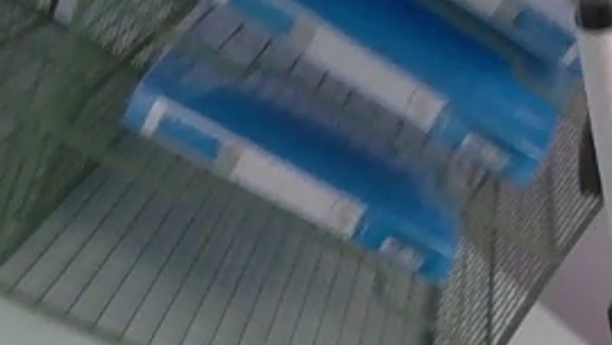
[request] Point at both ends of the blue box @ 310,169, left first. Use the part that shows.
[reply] 138,81 and 462,247
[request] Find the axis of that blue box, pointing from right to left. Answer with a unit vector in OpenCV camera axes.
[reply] (-0.89, -0.43, -0.11)
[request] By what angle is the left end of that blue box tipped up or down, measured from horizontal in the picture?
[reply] 27° up
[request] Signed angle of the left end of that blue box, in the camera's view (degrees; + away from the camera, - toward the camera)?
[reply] -7
